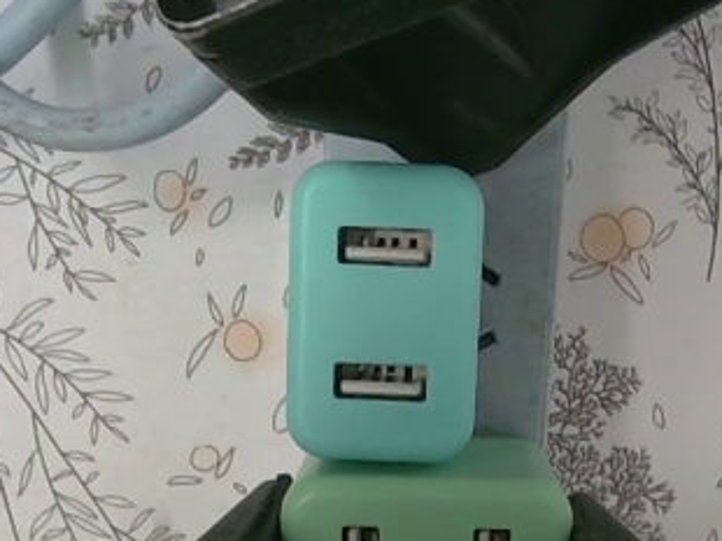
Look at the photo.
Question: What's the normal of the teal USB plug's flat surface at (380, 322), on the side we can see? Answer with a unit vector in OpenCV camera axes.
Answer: [-0.05, -0.04, -1.00]

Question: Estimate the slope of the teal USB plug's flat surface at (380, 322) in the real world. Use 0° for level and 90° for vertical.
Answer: 4°

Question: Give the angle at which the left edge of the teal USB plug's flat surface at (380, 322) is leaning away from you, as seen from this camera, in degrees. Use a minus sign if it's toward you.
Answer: 2

